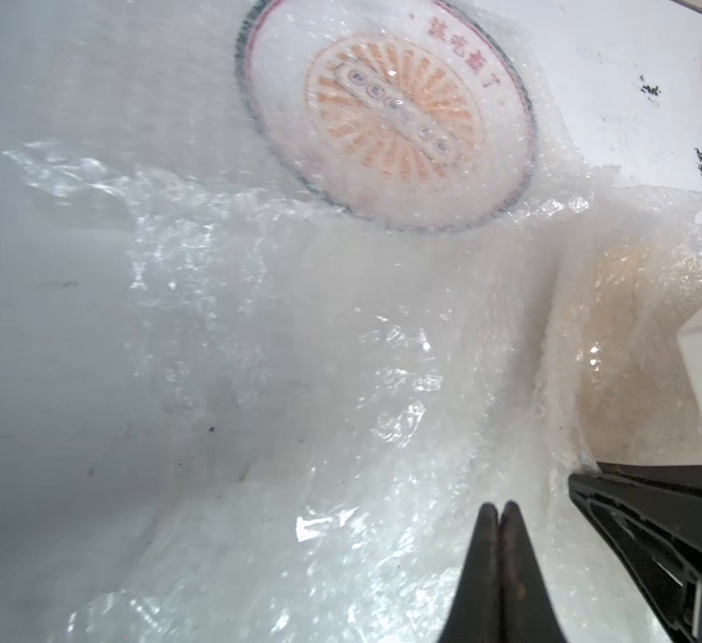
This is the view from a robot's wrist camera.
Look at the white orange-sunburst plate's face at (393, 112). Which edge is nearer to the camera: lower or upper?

Lower.

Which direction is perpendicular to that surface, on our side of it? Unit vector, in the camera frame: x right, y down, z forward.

x=0.05, y=-0.21, z=-0.98

